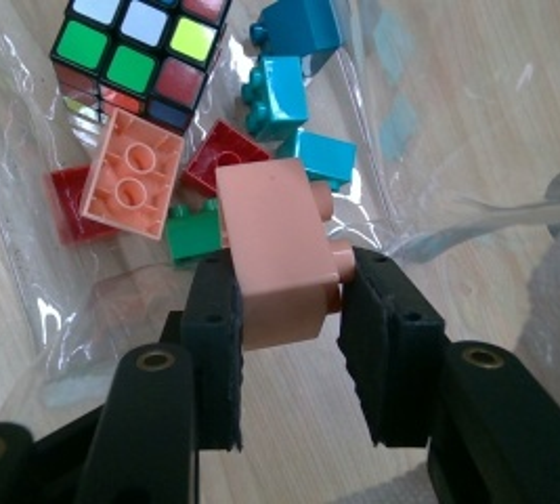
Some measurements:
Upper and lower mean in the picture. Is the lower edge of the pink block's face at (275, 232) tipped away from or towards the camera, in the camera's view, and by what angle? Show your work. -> Normal (right, down, forward): [0.02, -0.45, -0.89]
Result: 29 deg towards
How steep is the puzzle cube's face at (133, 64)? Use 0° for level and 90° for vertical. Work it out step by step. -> Normal (right, down, forward): [0.32, -0.02, -0.95]
Up: [0.31, -0.05, -0.95]
Result: 2 deg
